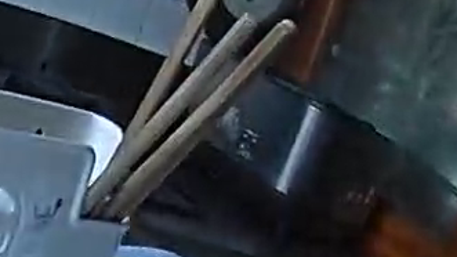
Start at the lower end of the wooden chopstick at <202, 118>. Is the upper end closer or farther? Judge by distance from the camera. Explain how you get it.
Ends: upper <291, 19>; lower <109, 217>
Axis, lower to upper (right, down, forward): (0.66, -0.66, -0.35)
Result: closer

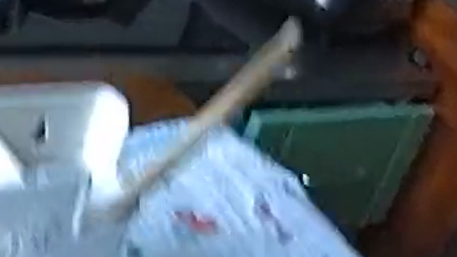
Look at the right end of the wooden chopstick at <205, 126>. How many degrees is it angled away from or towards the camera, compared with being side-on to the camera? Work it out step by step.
Ends: right <304, 29>; left <103, 220>
Axis, left to right (right, down, forward): (0.62, -0.56, -0.55)
Result: towards by 35 degrees

